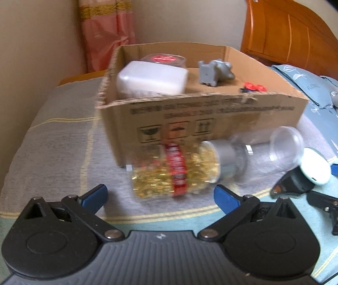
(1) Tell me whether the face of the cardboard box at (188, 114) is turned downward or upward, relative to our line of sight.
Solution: downward
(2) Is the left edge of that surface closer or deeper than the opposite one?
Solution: closer
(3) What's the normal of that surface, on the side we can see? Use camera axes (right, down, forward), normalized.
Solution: x=0.22, y=0.69, z=-0.69
